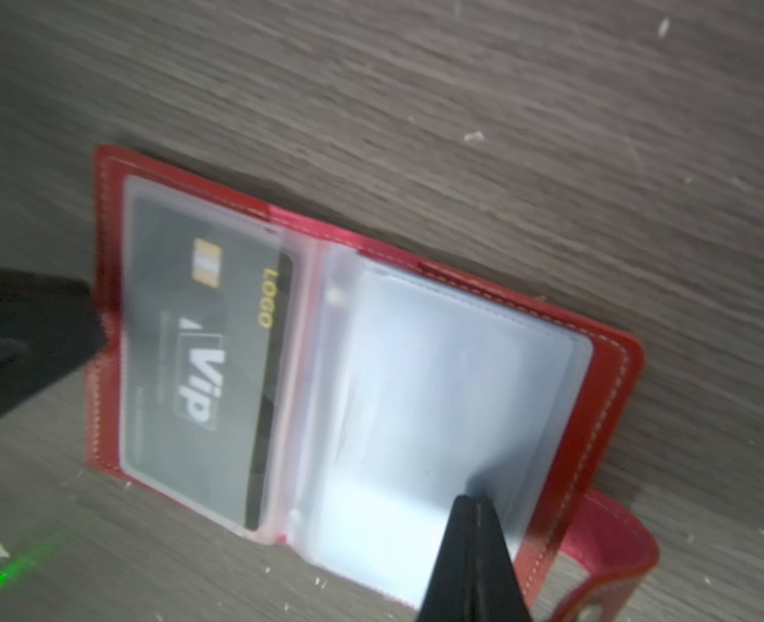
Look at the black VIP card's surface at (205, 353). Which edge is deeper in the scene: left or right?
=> left
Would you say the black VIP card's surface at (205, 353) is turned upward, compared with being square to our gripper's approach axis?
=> yes
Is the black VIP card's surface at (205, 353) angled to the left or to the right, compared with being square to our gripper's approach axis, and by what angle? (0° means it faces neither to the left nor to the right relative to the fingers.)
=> 10° left
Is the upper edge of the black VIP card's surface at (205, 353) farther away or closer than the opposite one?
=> closer
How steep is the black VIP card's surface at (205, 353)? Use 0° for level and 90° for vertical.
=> 3°
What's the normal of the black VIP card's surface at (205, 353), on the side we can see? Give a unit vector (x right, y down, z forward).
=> (-0.44, 0.20, -0.87)
